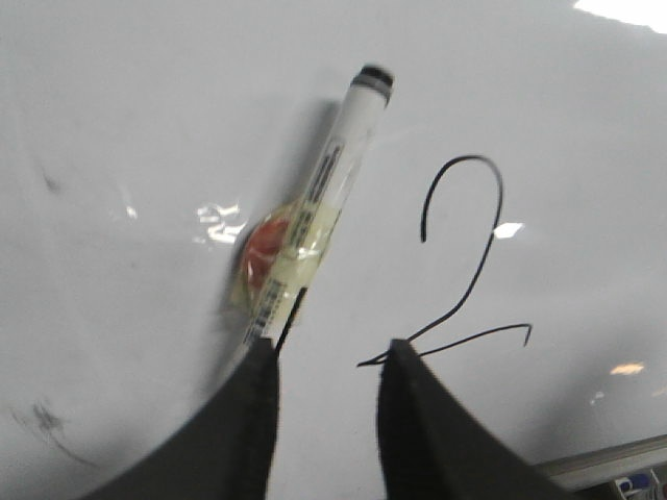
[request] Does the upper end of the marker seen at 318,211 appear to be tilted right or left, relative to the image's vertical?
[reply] right
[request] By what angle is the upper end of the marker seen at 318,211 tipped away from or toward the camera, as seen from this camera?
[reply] 5° away
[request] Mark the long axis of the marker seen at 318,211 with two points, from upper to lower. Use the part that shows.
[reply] 379,67 and 258,353
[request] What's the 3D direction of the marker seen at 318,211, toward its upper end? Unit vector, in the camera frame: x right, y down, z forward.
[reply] [0.39, -0.92, 0.03]
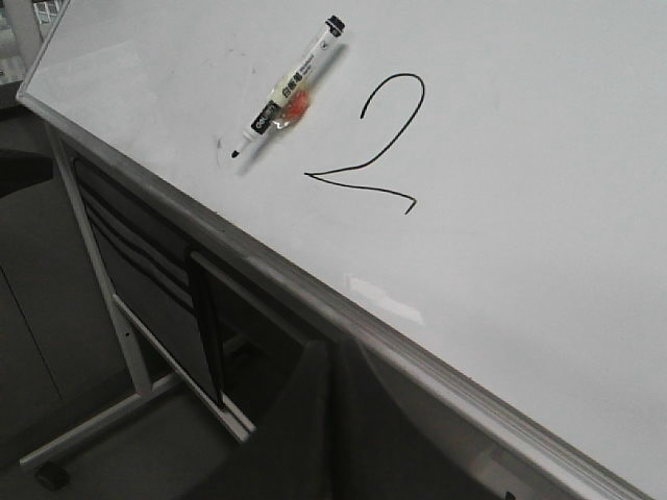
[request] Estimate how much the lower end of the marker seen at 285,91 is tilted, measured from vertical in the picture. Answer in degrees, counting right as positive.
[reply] -38
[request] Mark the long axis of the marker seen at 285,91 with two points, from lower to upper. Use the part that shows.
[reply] 233,157 and 341,21
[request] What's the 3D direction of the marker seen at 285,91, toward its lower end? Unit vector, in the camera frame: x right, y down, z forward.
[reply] [-0.65, 0.73, 0.21]
